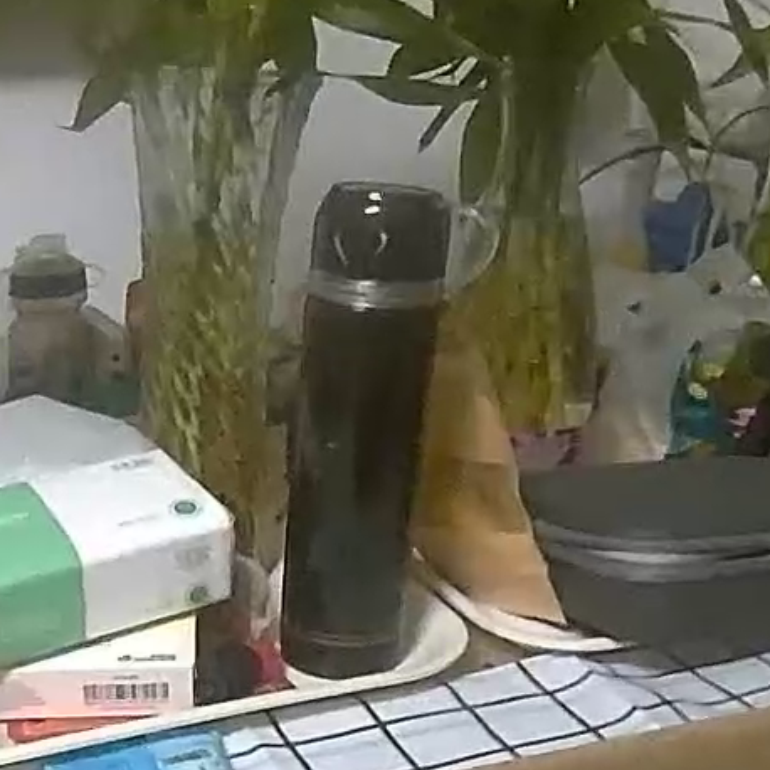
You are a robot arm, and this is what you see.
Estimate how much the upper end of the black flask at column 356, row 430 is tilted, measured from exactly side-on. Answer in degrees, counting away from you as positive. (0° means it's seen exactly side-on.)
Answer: -17
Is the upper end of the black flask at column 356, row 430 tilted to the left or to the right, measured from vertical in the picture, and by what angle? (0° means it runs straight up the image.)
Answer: 8 deg to the right
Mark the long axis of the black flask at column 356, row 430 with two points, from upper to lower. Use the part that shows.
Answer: column 394, row 184 and column 326, row 678
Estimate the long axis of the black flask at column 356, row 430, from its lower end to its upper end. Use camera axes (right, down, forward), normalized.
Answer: [0.13, -0.96, -0.25]
